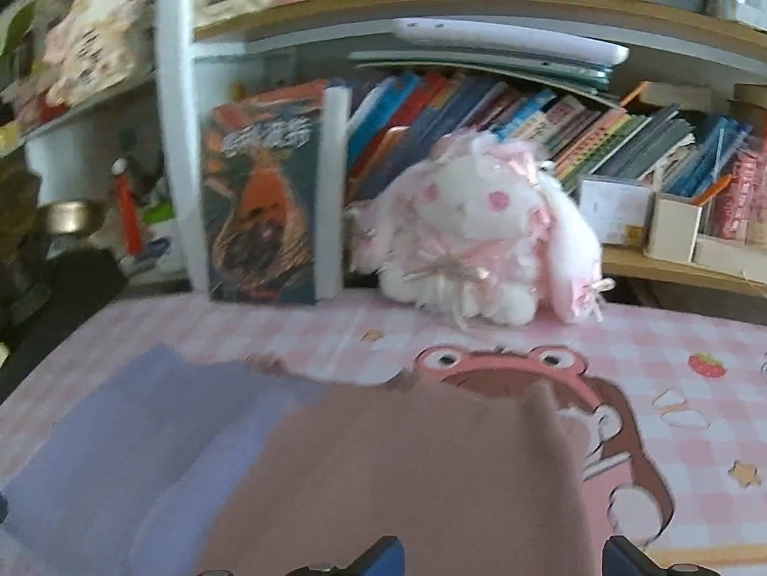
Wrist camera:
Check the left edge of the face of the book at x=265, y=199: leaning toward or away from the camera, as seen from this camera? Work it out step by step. Normal (right, down, forward): [-0.47, 0.15, -0.87]
Result: Away
